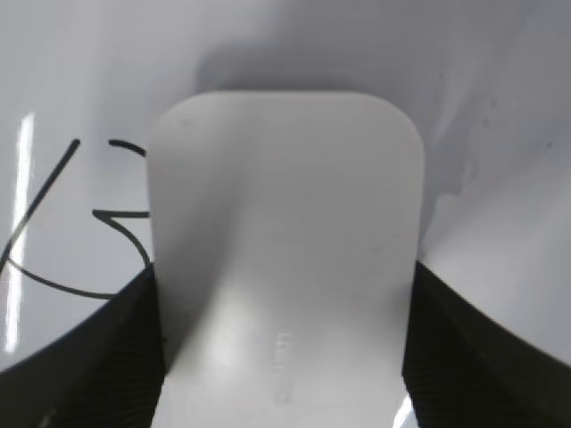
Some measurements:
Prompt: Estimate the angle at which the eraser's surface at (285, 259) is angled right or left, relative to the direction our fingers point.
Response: left by 1 degree

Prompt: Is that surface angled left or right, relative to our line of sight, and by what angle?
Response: right by 1 degree

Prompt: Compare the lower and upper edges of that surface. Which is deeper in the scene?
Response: lower

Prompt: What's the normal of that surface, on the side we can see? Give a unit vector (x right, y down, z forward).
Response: [0.01, 0.29, -0.96]

